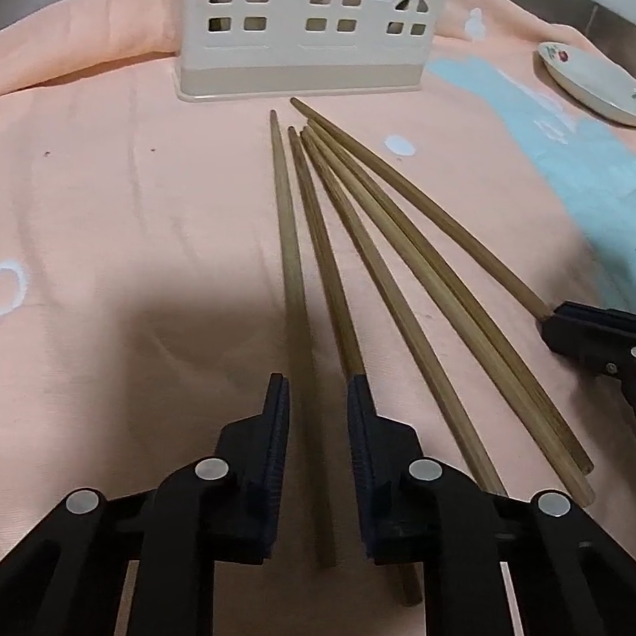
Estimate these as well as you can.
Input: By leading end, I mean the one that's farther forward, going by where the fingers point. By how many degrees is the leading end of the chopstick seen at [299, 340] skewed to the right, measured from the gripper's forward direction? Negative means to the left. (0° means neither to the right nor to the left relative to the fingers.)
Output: -9
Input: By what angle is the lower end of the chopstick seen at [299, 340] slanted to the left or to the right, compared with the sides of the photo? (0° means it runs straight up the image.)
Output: 7° to the right
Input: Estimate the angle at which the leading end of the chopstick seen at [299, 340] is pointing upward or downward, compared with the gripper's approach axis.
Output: 37° upward
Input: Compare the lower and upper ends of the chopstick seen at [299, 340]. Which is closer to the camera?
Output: The lower end
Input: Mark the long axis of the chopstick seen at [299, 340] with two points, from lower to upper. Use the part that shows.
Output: [329, 568] and [275, 110]
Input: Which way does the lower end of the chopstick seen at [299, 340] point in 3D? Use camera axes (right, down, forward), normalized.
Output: x=0.12, y=0.84, z=-0.53
